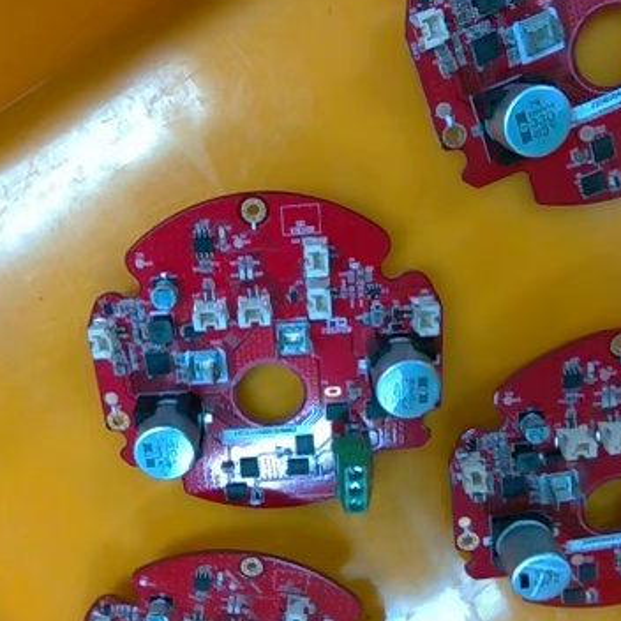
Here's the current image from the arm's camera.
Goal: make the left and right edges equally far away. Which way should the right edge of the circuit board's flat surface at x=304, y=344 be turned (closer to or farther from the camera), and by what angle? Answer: Turn it 3 degrees closer to the camera
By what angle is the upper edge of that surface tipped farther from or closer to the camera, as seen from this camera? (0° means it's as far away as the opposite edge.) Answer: 24 degrees closer
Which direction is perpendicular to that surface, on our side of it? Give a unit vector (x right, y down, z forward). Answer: x=0.05, y=0.37, z=-0.93
